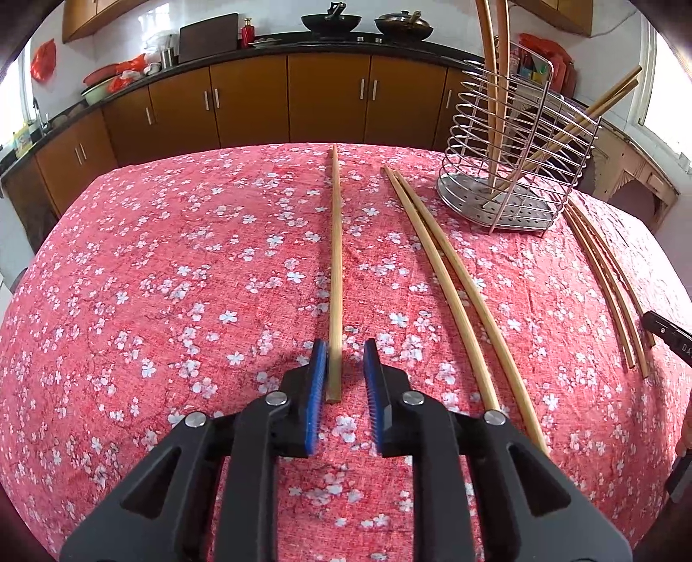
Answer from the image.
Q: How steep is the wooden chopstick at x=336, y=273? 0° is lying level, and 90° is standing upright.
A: 0°
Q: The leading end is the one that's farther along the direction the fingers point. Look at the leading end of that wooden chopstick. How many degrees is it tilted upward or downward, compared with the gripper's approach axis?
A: 36° upward
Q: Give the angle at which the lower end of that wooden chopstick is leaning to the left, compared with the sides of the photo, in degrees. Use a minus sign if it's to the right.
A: 0
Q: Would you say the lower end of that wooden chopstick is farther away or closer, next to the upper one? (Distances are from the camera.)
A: closer
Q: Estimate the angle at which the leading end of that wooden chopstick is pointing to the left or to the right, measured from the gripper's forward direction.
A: 1° to the left
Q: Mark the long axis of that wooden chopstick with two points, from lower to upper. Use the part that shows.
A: x=336, y=403 and x=337, y=144
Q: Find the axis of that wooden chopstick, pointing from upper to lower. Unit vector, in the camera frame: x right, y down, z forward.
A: (0.02, 0.78, -0.63)
